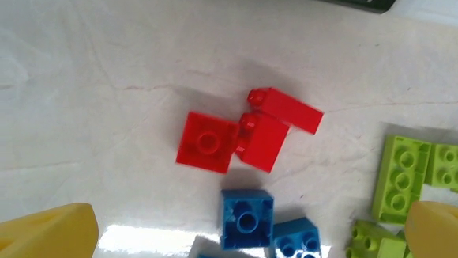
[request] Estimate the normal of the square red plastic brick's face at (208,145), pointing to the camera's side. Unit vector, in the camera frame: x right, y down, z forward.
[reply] (0.15, 0.06, -0.99)
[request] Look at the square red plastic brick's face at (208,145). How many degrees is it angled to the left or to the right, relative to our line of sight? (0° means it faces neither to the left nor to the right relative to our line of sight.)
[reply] To the right by 5 deg
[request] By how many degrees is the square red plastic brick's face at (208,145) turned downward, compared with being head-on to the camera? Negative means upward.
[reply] 6
